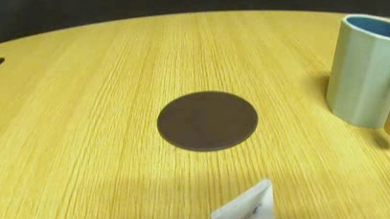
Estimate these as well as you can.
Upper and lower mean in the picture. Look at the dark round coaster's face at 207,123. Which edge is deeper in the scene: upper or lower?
Upper.

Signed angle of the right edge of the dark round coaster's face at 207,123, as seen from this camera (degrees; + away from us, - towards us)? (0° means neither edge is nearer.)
-4

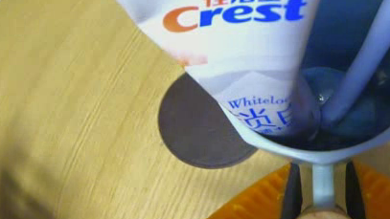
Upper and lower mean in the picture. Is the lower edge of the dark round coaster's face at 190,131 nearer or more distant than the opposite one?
Nearer.

